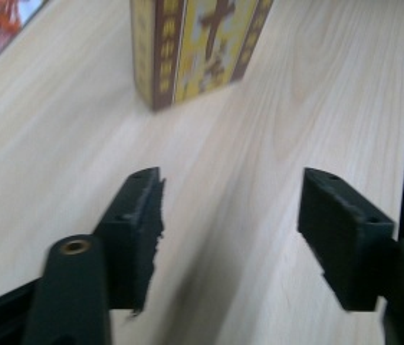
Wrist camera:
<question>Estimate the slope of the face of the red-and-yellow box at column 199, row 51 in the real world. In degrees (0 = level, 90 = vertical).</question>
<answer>85°</answer>
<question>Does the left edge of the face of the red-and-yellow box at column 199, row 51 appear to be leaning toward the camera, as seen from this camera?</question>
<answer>Yes</answer>
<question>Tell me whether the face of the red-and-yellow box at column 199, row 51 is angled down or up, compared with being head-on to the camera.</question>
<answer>Down</answer>
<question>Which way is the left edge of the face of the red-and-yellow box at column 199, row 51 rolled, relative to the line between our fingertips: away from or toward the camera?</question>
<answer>Toward the camera</answer>
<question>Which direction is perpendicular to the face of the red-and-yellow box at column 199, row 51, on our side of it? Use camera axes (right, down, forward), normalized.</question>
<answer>(0.51, 0.77, -0.38)</answer>
